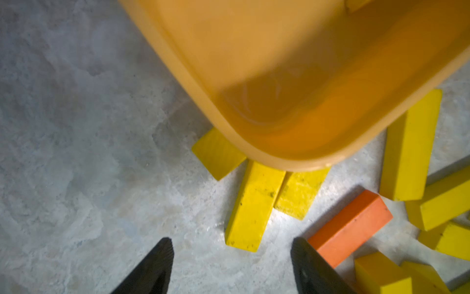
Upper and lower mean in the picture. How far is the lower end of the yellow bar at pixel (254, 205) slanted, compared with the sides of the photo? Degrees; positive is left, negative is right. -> 20
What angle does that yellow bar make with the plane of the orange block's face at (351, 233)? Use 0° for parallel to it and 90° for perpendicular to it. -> 1 degree
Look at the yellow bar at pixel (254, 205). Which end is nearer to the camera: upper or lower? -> upper
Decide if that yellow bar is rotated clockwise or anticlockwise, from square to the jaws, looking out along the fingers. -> clockwise
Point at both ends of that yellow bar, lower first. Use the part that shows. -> (237, 251) and (268, 164)
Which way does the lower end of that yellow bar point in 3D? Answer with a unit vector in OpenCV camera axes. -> (-0.33, 0.94, 0.11)
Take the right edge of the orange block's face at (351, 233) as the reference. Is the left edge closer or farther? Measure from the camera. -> closer
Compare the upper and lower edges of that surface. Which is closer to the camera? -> upper
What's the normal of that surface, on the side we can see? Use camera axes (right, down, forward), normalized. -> (0.11, 0.17, -0.98)
